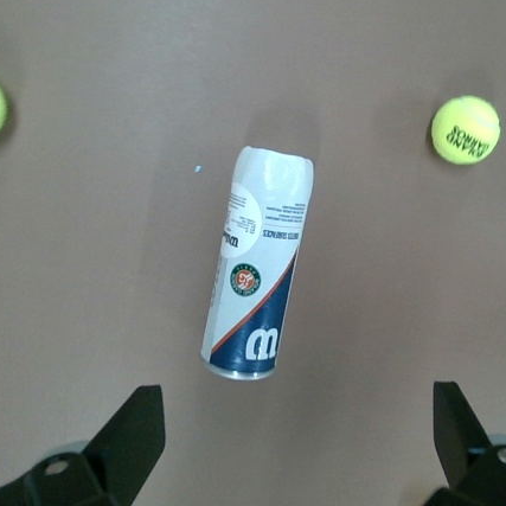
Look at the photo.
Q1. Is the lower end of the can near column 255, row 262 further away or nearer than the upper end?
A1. Further away

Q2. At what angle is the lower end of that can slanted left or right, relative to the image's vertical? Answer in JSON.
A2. {"direction": "left", "degrees": 10}

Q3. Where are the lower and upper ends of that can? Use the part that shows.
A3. column 234, row 378 and column 276, row 151

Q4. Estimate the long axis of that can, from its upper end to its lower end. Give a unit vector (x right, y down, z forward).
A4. (-0.17, 0.97, 0.17)

